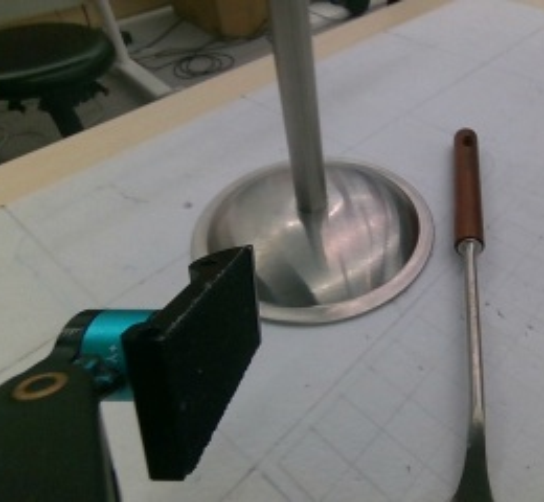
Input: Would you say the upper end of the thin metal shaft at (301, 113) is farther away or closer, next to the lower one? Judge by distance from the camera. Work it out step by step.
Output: Ends: upper (285, 0); lower (314, 212)
Axis, lower to upper (right, down, forward): (-0.17, -0.68, -0.71)
Result: Closer.
